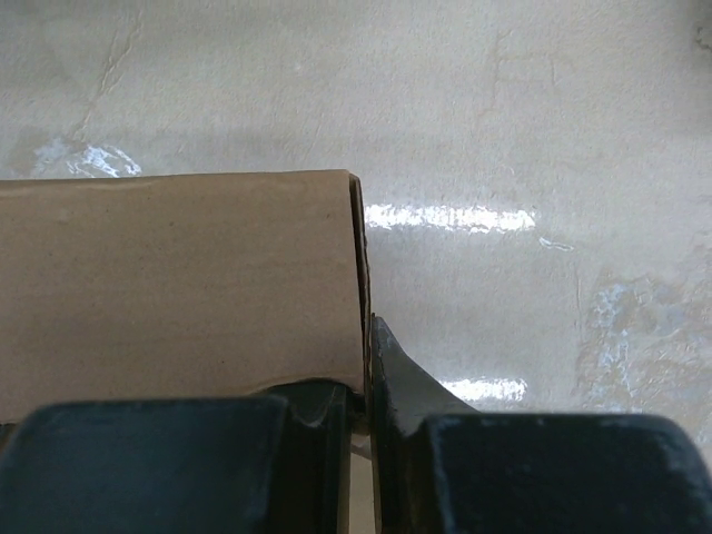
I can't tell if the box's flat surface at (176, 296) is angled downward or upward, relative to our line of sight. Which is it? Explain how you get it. Normal (right, down, forward): (0.00, -0.37, -0.93)
Result: upward
